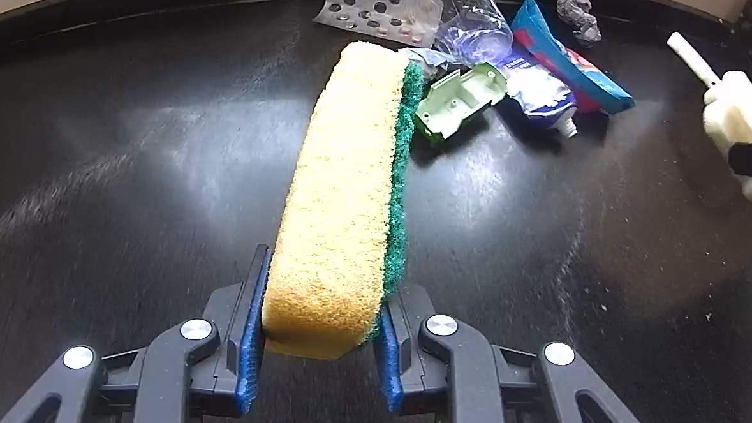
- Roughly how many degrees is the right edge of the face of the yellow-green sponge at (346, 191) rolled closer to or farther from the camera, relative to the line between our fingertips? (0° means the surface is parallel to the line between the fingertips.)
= farther by 8 degrees
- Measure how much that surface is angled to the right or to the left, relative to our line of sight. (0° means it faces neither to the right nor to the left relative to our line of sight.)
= right by 15 degrees
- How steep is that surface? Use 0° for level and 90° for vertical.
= 12 degrees
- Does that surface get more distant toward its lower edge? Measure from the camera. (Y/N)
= N
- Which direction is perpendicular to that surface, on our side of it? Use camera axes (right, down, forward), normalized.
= (0.28, -0.50, -0.82)
